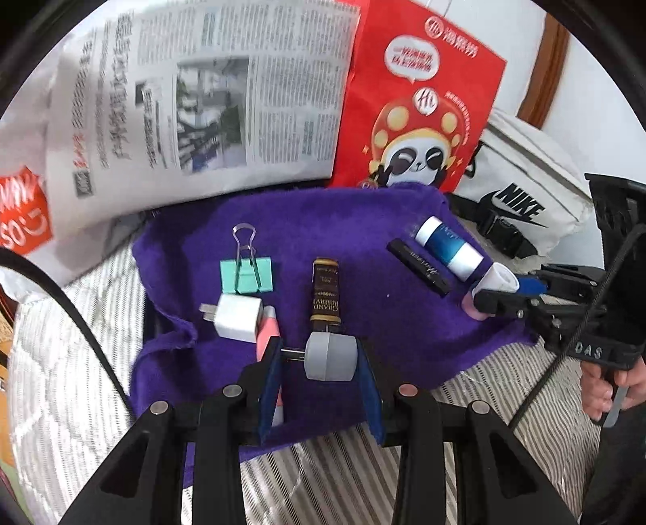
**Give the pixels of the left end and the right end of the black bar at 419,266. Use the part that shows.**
390,241 and 447,293

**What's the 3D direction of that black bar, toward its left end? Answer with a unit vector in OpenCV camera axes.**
(-0.63, -0.64, 0.44)

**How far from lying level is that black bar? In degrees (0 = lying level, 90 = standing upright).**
2°

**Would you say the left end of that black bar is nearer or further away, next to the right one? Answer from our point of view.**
further away

